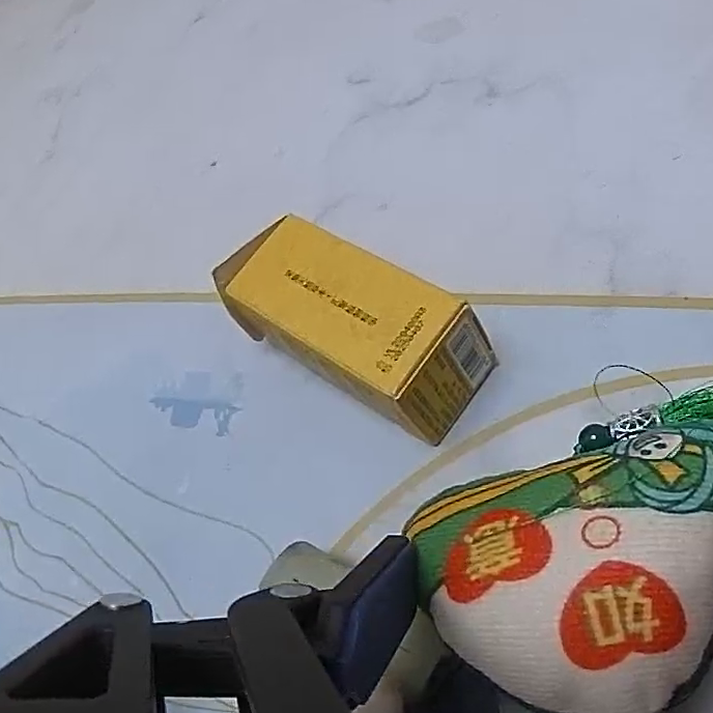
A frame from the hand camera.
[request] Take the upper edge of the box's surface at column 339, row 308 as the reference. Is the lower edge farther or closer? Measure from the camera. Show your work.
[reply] Normal (right, down, forward): x=-0.41, y=-0.45, z=-0.79
Result: closer
